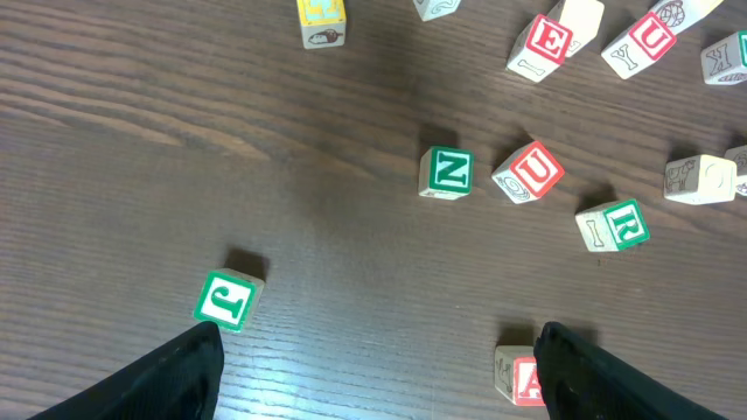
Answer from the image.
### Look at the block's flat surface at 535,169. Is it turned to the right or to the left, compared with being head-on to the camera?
right

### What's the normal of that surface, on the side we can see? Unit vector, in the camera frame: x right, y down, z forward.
(0.09, -0.10, -0.99)

